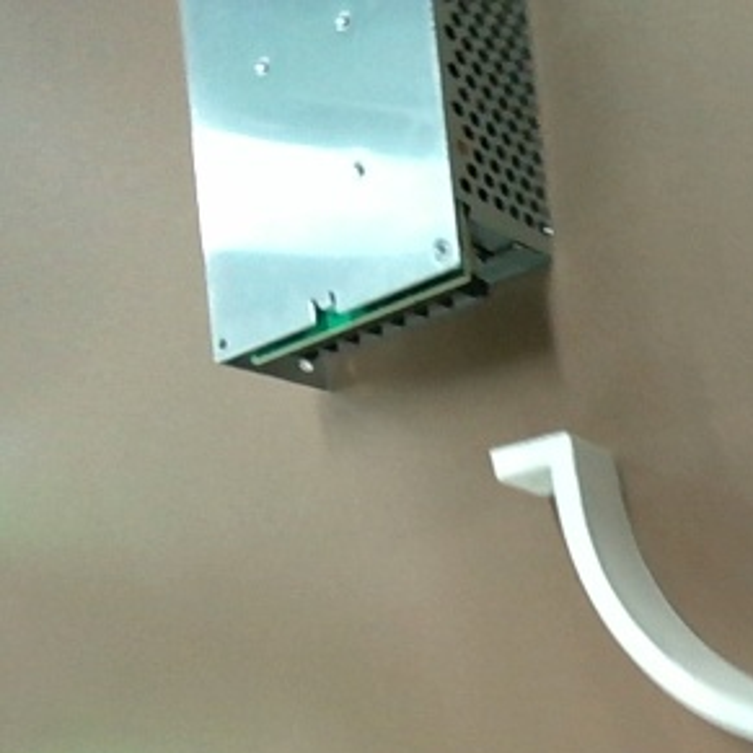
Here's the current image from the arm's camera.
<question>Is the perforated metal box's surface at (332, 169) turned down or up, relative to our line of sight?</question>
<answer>up</answer>
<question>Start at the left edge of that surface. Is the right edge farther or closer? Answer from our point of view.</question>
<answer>closer</answer>
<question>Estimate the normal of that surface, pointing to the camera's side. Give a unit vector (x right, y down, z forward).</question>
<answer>[-0.75, -0.18, -0.64]</answer>
